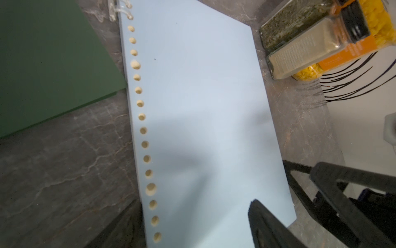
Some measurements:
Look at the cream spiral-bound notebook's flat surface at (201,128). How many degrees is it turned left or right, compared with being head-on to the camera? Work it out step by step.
Normal (right, down, forward): (0.54, -0.21, -0.82)
Result: right by 35°
